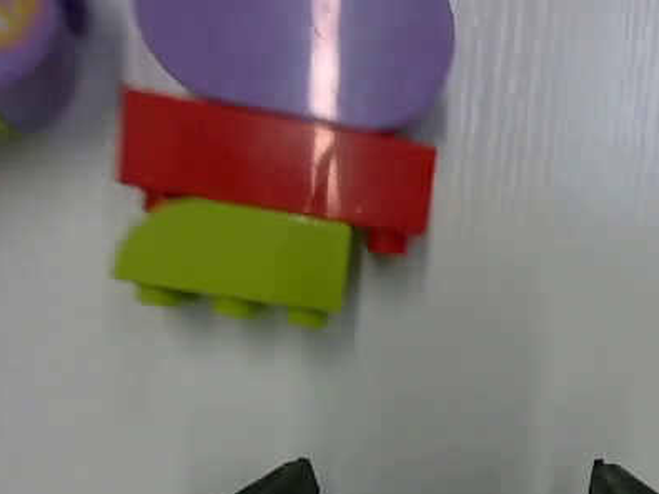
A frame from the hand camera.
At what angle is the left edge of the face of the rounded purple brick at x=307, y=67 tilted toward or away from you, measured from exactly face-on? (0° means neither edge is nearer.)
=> Away by 5°.
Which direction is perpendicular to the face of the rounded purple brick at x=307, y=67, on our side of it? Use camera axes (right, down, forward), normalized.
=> [-0.07, -0.03, -1.00]
